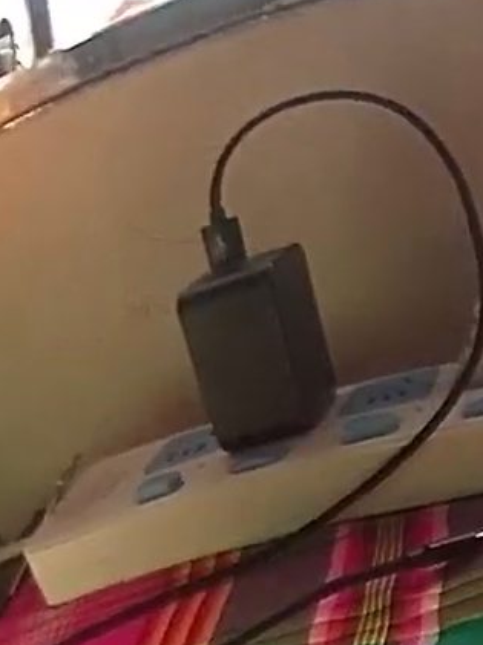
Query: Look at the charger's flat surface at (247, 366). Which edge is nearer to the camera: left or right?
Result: Right.
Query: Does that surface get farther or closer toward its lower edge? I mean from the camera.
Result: Farther.
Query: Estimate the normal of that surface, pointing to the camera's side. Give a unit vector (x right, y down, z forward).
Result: (-0.21, 0.31, -0.93)
